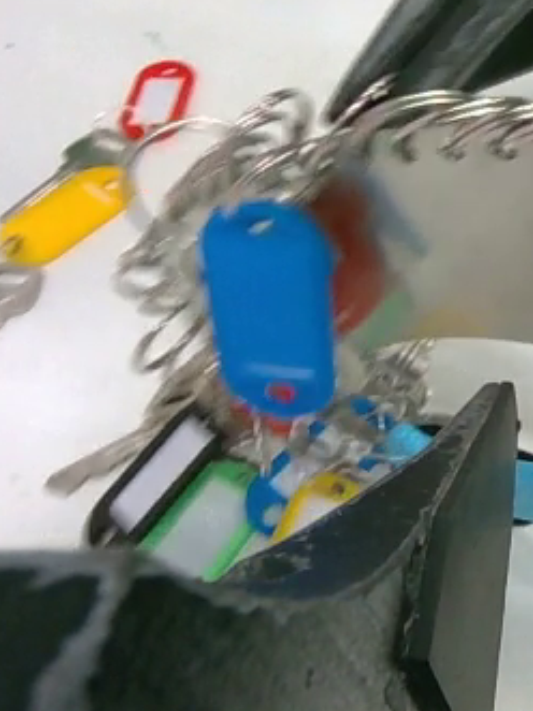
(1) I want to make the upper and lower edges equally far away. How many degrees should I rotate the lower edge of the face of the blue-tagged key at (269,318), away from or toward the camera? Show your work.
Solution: Normal (right, down, forward): x=-0.28, y=0.62, z=-0.73
Result: Turn it 38 degrees toward the camera
